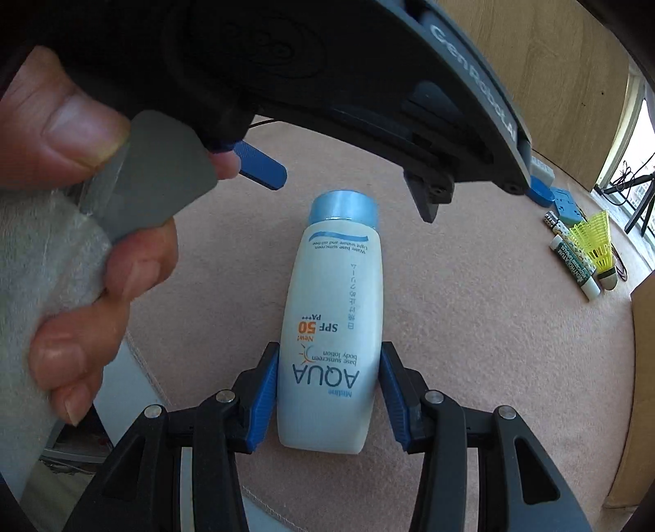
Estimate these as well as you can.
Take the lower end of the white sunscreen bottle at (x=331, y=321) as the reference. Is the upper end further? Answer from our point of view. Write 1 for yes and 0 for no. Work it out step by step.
Ends: upper (x=343, y=190); lower (x=317, y=452)
Axis, lower to upper (right, down, forward): x=0.10, y=-0.85, z=0.52
Result: 1
